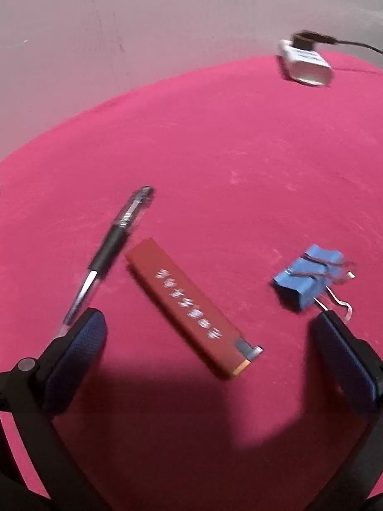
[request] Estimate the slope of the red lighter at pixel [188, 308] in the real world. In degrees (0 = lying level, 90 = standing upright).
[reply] 2 degrees
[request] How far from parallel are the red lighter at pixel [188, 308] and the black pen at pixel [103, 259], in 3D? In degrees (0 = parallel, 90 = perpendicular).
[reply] 62 degrees
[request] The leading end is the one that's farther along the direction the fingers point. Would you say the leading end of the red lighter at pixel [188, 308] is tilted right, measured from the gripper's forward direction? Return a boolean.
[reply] False
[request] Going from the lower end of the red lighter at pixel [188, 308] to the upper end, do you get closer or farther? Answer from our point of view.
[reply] Farther
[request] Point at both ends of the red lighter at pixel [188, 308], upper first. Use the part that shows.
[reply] [135, 245] and [245, 368]
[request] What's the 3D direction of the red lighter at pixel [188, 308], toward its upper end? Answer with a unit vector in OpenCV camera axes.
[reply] [-0.62, -0.62, 0.47]
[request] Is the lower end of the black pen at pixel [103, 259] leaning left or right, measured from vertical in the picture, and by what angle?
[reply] 30 degrees left
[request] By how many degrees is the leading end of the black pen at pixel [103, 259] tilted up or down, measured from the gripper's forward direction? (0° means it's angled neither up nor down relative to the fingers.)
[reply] 45 degrees up
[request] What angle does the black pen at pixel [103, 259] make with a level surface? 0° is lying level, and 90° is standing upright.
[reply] 1 degree
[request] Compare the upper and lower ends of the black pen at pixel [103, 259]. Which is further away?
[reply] The upper end
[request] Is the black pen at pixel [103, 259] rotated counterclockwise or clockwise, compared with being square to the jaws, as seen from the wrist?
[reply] Clockwise
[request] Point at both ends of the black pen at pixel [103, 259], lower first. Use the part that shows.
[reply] [63, 336] and [149, 184]
